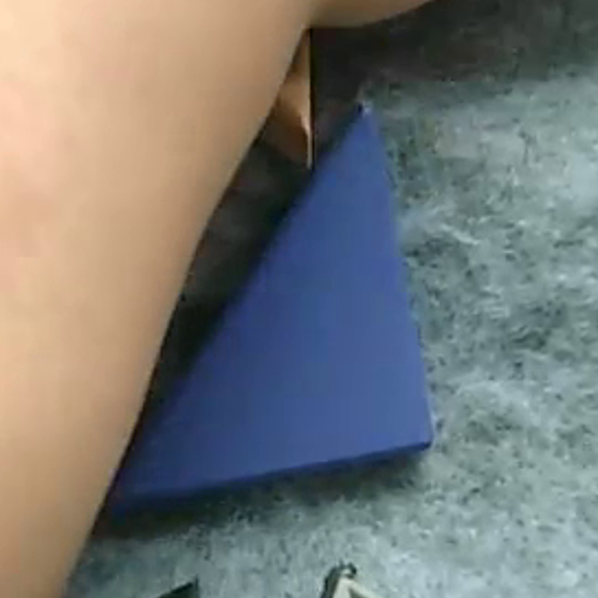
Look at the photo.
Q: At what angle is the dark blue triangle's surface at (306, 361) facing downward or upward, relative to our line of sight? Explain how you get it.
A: Normal (right, down, forward): x=0.00, y=-0.35, z=-0.94
Result: 17° up
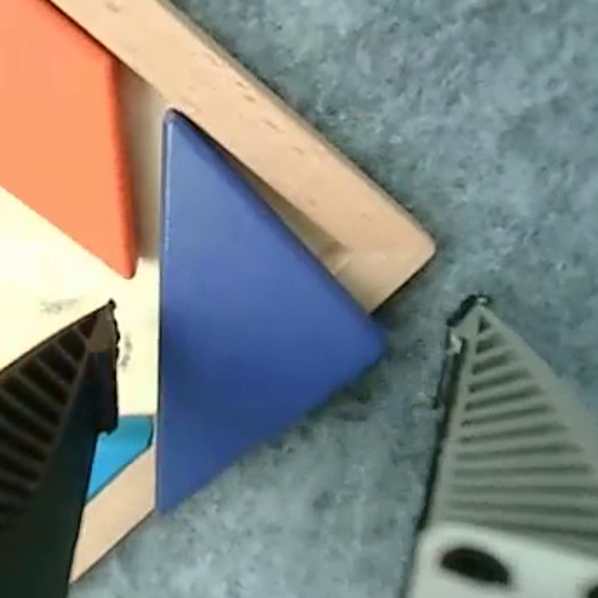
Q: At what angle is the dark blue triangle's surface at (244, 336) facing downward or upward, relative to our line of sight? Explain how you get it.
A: Normal (right, down, forward): x=0.03, y=0.45, z=-0.89
Result: 29° down
